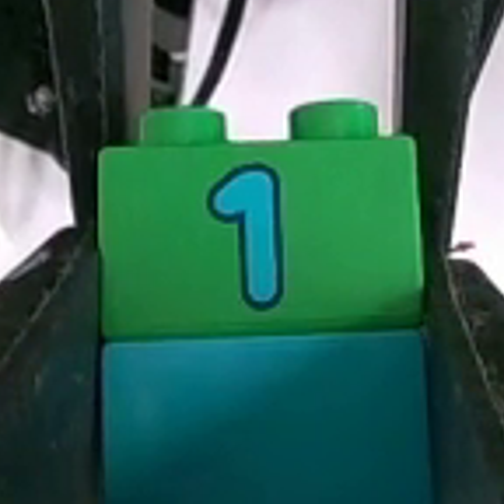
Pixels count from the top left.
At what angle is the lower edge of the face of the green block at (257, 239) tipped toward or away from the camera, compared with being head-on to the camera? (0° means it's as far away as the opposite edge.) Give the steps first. Normal (right, down, forward): x=-0.02, y=-0.11, z=-0.99
Result: 7° toward
